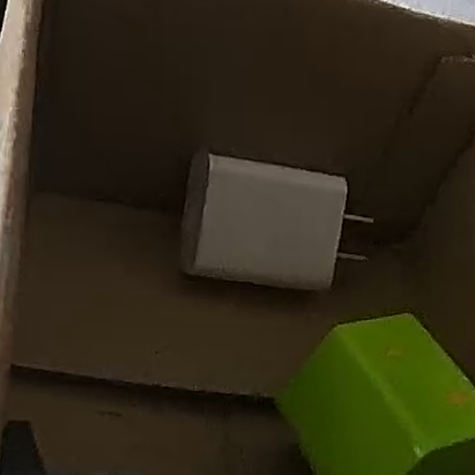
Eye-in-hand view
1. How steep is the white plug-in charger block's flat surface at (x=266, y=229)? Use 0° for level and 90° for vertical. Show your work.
Normal (right, down, forward): [0.25, 0.12, -0.96]
Up: [0.27, -0.66, -0.70]
Result: 48°
